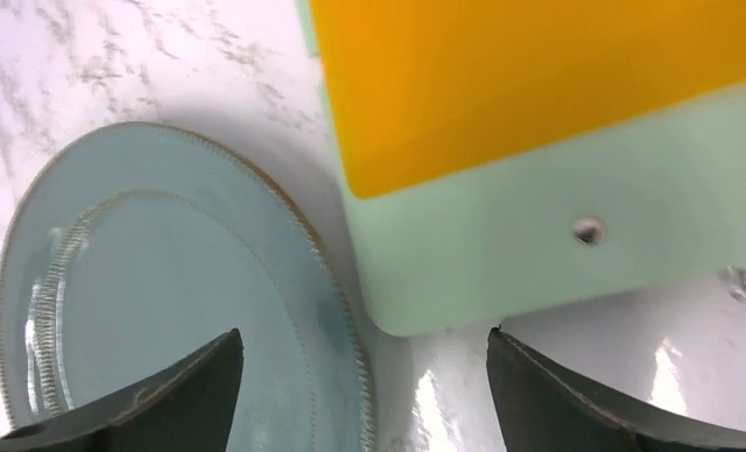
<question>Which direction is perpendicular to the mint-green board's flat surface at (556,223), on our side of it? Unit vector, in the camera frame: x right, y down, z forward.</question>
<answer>[-0.42, -0.07, -0.90]</answer>
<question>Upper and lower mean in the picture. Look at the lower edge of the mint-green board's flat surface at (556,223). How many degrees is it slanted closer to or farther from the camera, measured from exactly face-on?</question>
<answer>Closer by 4°.</answer>
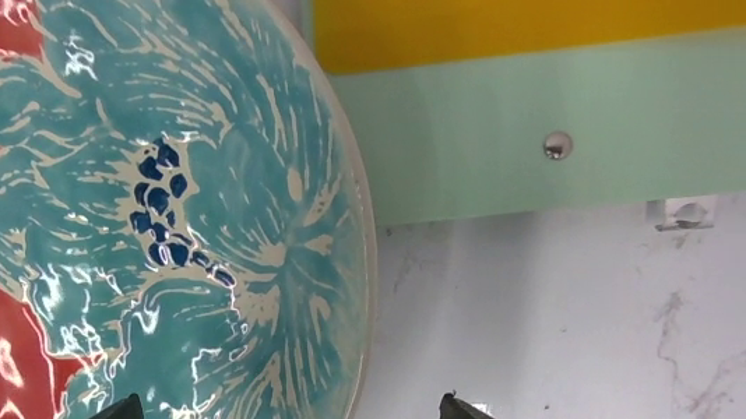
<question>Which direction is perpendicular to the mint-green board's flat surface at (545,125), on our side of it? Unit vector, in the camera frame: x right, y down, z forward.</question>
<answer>[-0.08, -0.06, -1.00]</answer>
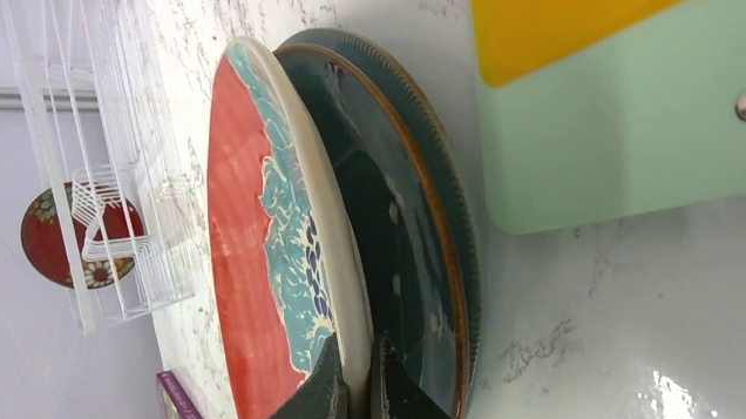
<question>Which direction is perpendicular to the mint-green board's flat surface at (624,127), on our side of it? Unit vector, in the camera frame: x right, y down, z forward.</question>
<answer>[-0.81, 0.03, -0.58]</answer>
